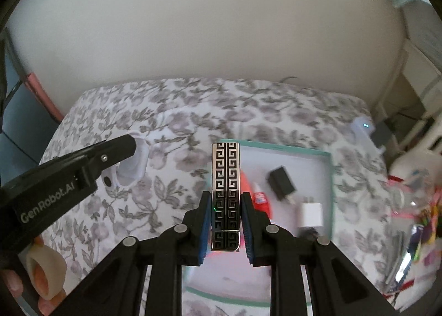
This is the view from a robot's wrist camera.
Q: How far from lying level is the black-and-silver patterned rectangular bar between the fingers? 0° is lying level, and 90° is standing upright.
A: 11°.
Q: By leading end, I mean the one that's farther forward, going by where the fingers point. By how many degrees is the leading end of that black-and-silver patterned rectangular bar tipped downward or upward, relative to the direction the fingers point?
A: 55° up.
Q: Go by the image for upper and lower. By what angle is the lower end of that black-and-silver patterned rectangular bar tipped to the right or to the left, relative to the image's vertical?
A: 1° left.
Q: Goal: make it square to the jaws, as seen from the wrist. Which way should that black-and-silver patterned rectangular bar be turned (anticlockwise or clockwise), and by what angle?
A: Turn it 1° anticlockwise.
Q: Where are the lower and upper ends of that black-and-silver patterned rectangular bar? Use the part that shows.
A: (225, 251) and (227, 142)
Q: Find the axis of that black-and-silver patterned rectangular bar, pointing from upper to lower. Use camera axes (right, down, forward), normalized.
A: (-0.02, 0.95, -0.30)
